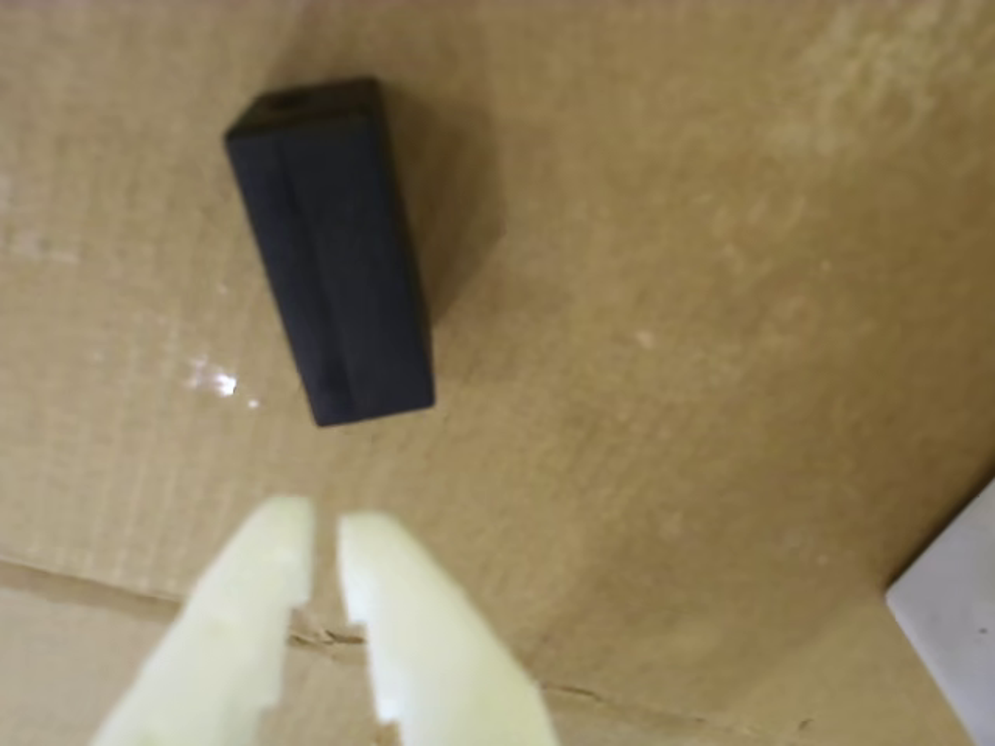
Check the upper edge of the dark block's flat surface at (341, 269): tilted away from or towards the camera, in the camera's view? Towards
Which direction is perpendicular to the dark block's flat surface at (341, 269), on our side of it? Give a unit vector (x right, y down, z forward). x=0.10, y=0.63, z=-0.77
